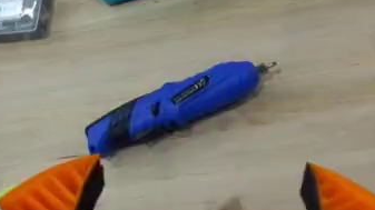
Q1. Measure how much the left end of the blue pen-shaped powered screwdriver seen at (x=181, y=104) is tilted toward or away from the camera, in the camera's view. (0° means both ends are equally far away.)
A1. 7 deg away

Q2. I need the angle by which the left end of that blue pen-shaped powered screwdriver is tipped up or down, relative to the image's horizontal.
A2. 23 deg down

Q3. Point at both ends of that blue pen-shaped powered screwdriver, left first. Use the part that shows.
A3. (x=86, y=144) and (x=276, y=63)

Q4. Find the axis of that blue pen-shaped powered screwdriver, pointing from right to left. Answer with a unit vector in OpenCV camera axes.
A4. x=-0.92, y=0.39, z=0.10

